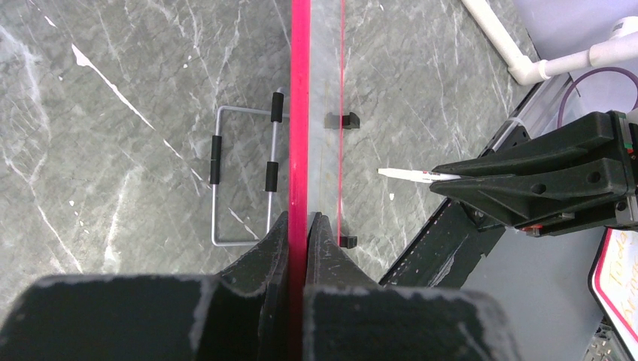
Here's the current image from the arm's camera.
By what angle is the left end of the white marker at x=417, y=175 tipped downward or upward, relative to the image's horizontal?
5 deg up.
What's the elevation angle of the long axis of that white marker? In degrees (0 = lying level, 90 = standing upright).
39 deg.
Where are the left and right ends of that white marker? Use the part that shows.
x=377, y=172 and x=459, y=179
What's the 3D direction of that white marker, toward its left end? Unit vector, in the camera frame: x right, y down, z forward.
x=-0.97, y=-0.09, z=0.23
